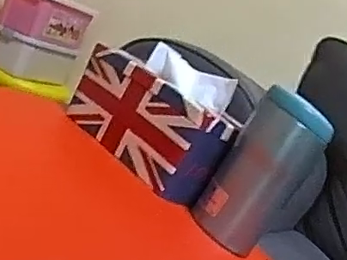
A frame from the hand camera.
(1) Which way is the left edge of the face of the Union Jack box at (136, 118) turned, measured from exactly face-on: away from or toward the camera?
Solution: Away from the camera.
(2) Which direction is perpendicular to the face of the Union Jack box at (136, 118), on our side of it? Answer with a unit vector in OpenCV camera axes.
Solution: (-0.61, -0.20, -0.77)
